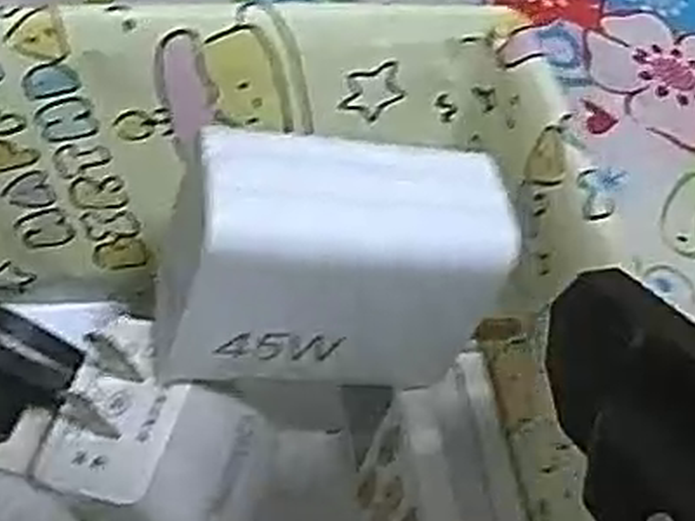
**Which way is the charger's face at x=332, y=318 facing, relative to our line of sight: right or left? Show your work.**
Normal (right, down, forward): [0.17, 0.76, -0.62]
Result: Right

